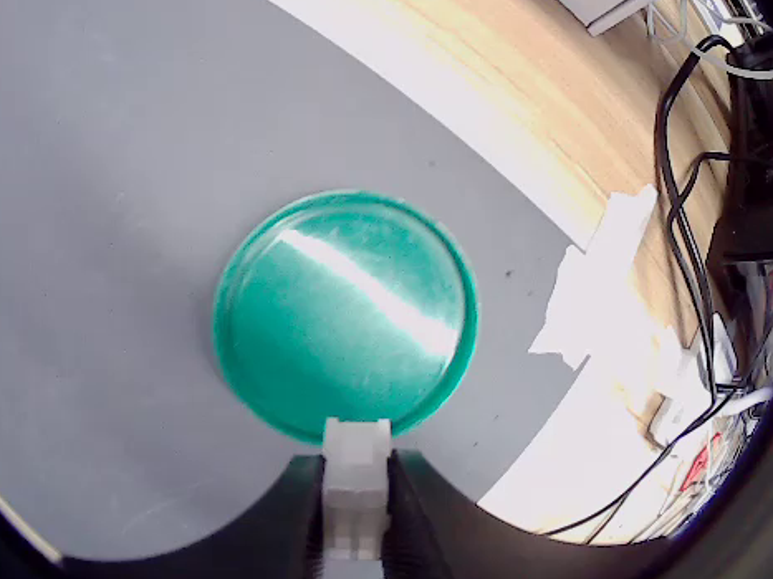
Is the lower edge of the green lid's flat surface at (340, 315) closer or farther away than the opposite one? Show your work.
Normal (right, down, forward): [0.20, 0.08, -0.98]
Result: Farther away

